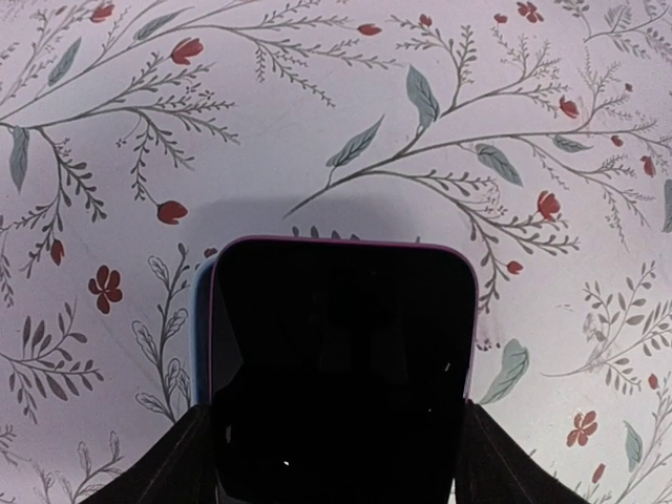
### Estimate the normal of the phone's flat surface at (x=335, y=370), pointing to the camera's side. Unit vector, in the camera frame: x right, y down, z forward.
(0.02, -0.04, -1.00)

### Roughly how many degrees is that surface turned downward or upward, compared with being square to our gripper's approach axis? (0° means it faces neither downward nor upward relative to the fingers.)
Upward by 29°

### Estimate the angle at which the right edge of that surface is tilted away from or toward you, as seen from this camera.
Away from me by 1°

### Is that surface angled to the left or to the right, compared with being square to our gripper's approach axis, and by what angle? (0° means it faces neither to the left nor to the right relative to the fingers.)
To the right by 1°

